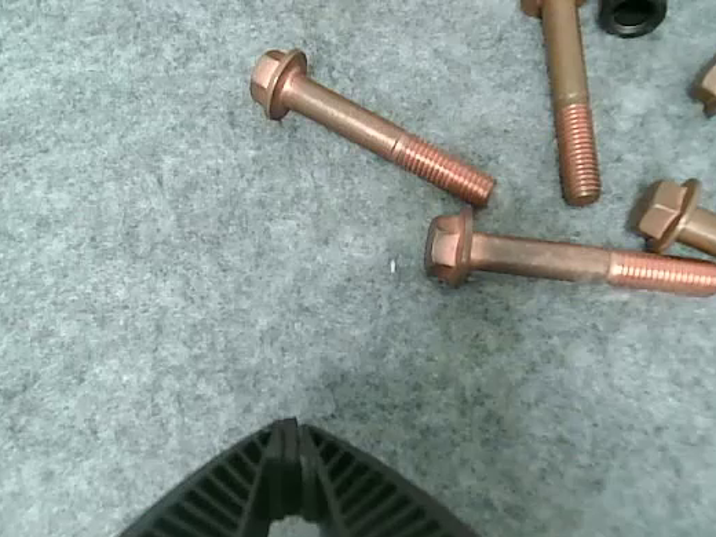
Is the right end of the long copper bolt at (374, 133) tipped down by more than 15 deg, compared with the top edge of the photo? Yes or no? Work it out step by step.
Ends: right (488, 197); left (255, 66)
Result: Yes.
